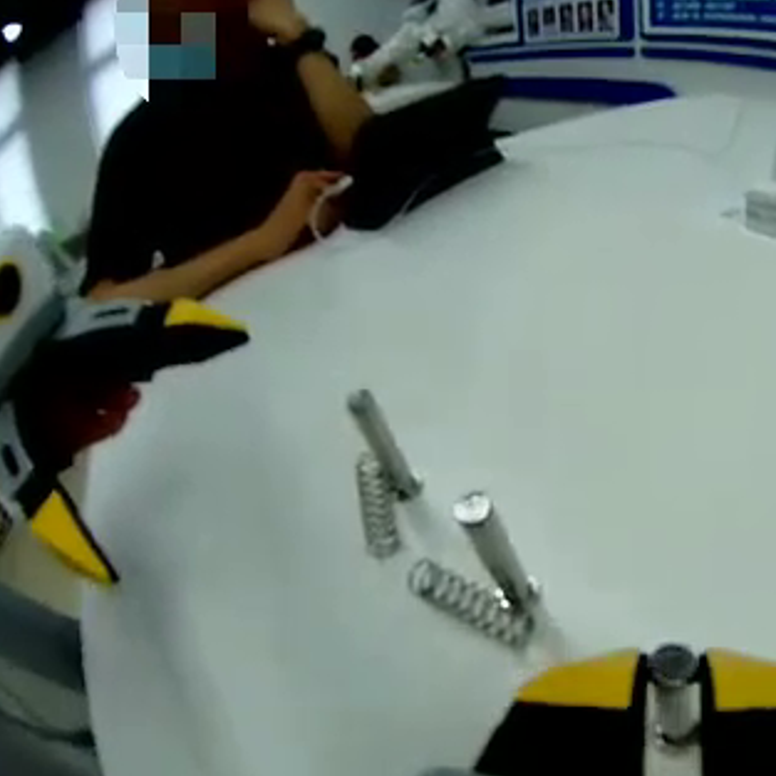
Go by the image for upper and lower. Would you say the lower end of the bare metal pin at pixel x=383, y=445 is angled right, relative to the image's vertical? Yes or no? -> yes
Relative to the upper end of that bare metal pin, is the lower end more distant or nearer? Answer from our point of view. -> more distant
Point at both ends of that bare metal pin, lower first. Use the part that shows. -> x=413, y=497 and x=355, y=391
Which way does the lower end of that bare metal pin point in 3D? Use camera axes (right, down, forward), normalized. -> (0.36, 0.75, 0.56)
